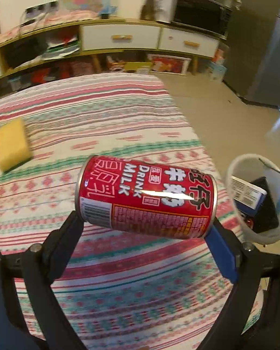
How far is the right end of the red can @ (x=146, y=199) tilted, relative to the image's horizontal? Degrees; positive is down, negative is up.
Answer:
9
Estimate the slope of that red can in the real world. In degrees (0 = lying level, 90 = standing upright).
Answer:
3°
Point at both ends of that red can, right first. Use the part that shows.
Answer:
(x=216, y=208) and (x=76, y=187)
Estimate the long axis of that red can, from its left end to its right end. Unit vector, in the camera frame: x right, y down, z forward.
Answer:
x=0.99, y=0.15, z=-0.03
